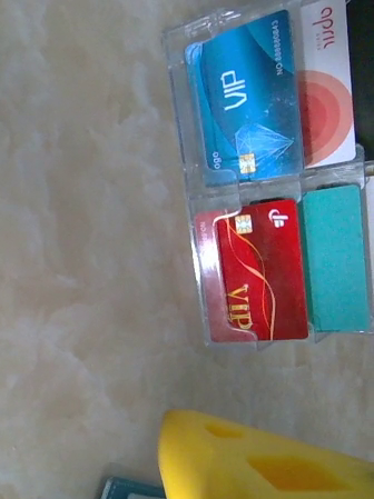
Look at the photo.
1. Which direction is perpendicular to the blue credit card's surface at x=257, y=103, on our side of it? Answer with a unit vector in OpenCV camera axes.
[-0.29, 0.23, -0.93]
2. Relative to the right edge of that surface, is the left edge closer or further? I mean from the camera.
Further
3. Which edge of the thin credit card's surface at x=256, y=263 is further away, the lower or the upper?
Lower
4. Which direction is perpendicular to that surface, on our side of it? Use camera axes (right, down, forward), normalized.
[-0.08, 0.18, -0.98]
